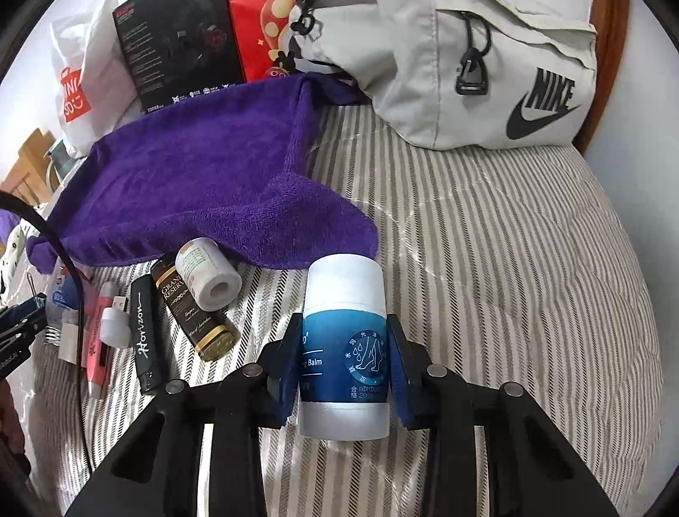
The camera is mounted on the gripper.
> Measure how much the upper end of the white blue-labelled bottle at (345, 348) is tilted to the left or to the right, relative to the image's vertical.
to the right by 1°
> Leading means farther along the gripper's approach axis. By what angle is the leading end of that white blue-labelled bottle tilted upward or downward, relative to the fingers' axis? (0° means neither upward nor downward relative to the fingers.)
upward by 48°
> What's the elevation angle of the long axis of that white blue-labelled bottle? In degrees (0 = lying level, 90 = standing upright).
4°
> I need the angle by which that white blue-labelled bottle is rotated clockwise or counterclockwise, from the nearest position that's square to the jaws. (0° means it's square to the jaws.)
clockwise by 2°
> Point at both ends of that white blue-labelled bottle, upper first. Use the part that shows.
(347, 254) and (342, 440)
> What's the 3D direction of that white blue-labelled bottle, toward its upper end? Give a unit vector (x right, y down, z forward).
[0.03, -0.89, 0.45]
